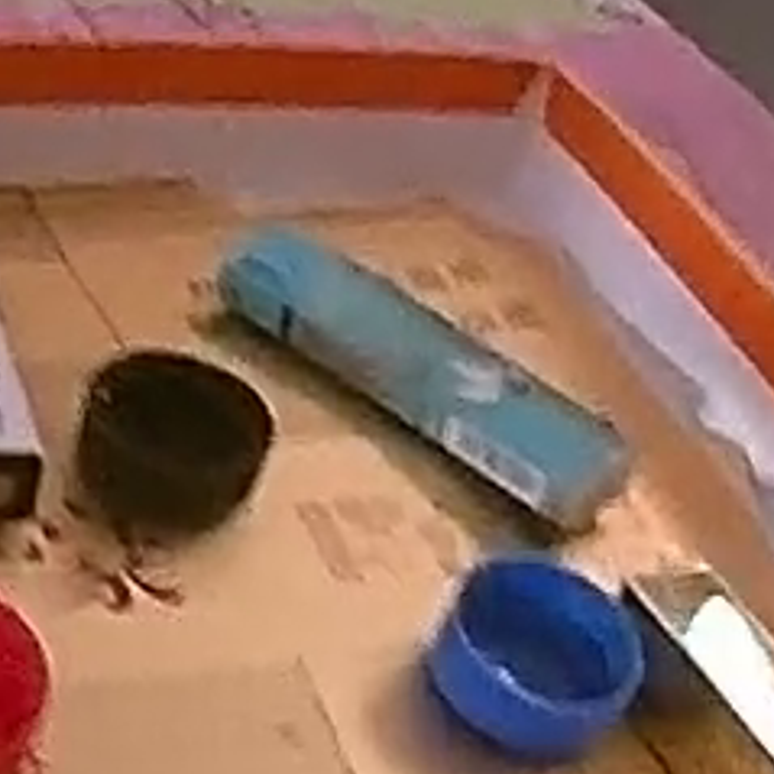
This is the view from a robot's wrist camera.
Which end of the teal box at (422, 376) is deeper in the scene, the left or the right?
left
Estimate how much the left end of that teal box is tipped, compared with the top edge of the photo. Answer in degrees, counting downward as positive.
-35
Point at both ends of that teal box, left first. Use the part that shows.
(229, 245) and (611, 510)
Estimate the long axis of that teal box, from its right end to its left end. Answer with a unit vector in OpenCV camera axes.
(-0.73, -0.50, 0.46)
